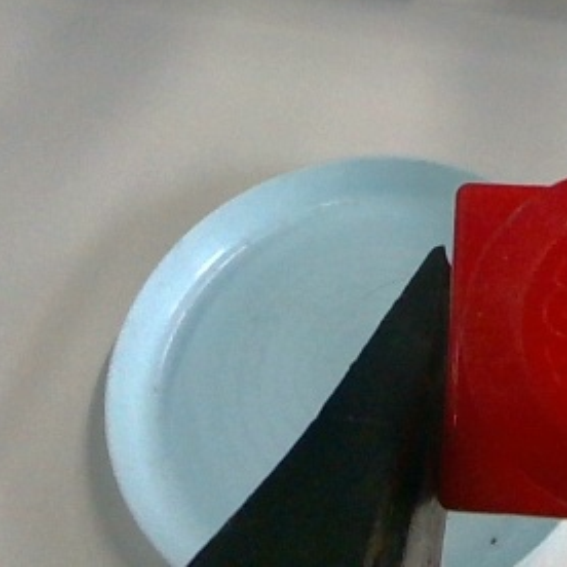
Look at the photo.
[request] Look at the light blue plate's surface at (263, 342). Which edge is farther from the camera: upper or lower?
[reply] The upper edge
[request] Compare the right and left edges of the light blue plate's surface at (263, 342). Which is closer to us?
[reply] The right edge
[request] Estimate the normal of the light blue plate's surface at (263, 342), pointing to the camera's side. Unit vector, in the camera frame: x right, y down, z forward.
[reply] x=-0.11, y=-0.55, z=-0.83
